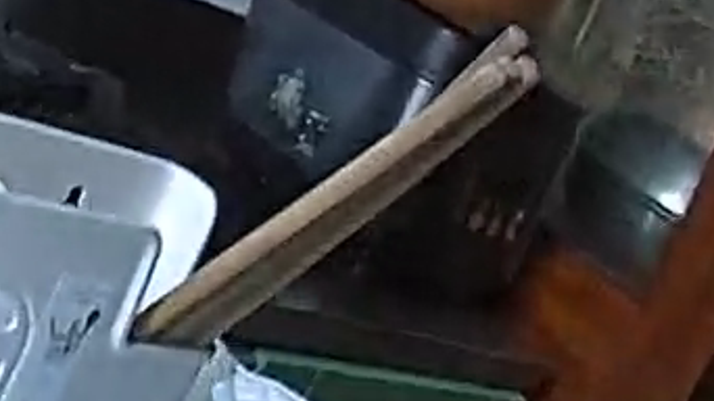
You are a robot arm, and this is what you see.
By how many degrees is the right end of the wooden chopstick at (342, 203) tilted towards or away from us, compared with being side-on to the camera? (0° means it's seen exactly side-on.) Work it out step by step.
Ends: right (535, 50); left (143, 354)
Axis, left to right (right, down, forward): x=0.73, y=-0.55, z=-0.40
Result: towards by 25 deg
